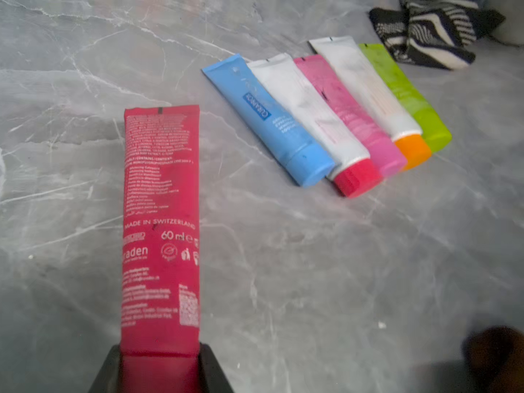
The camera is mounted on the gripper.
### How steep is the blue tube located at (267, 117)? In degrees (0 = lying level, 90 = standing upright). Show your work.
Ends: upper (212, 56); lower (322, 178)
Axis, lower to upper (right, down, forward): x=-0.58, y=-0.77, z=0.26
Up: x=0.43, y=-0.45, z=-0.78
Result: 6 deg

